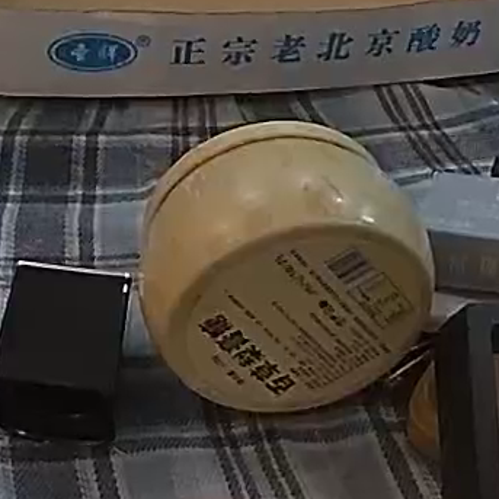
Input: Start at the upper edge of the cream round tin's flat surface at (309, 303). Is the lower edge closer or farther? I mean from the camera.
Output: farther
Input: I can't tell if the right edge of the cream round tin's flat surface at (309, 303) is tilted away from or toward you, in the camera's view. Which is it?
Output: away
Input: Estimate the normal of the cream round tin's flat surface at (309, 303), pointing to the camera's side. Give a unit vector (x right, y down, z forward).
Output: x=0.17, y=0.64, z=-0.75
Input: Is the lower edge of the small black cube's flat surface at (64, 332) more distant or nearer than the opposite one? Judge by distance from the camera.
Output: nearer
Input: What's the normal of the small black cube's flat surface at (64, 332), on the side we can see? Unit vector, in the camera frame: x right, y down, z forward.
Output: x=0.08, y=-0.68, z=-0.73
